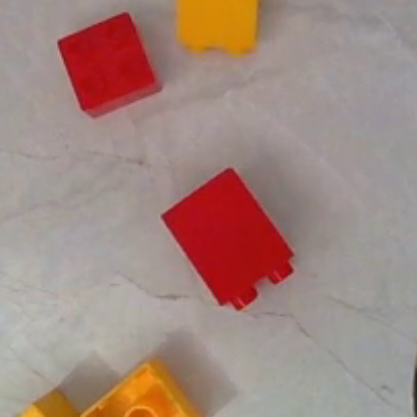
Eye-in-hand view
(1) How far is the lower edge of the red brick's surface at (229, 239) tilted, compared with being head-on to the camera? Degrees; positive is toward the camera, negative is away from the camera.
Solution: 1
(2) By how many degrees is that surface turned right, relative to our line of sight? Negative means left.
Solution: -1
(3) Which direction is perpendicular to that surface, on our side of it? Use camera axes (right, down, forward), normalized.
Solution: [-0.05, -0.06, -1.00]
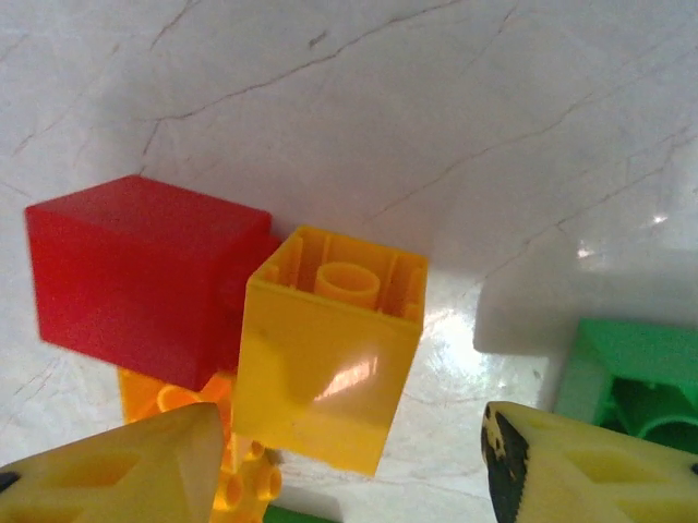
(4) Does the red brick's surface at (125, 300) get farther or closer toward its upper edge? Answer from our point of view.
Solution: closer
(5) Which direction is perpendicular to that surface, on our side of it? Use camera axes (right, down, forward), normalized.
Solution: [-0.18, 0.38, -0.91]
